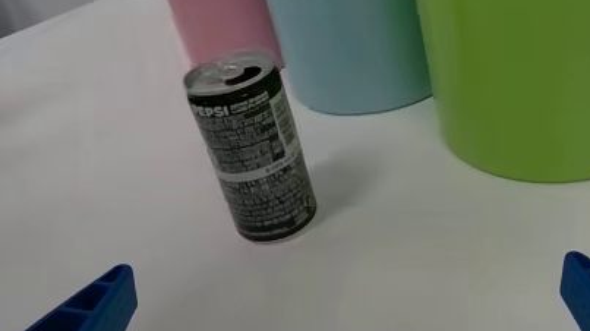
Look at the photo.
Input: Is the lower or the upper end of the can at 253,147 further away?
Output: The lower end.
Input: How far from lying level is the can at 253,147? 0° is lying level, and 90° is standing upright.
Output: 87°.
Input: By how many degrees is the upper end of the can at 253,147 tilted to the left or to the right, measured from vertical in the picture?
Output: 15° to the left.
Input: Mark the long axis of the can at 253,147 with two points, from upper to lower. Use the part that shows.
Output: 228,54 and 278,240
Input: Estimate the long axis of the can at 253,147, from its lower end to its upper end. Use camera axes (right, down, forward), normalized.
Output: (-0.20, -0.84, -0.51)
